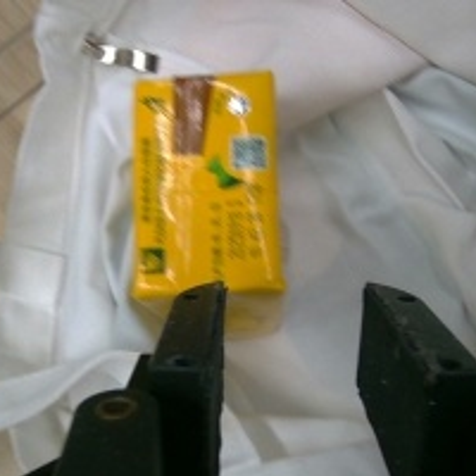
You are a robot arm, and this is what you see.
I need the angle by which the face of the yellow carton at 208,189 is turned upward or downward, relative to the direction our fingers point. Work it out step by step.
Normal (right, down, forward): [-0.07, -0.28, -0.96]
Fingers: [0.00, -0.21, 0.98]
Result: 28 degrees up

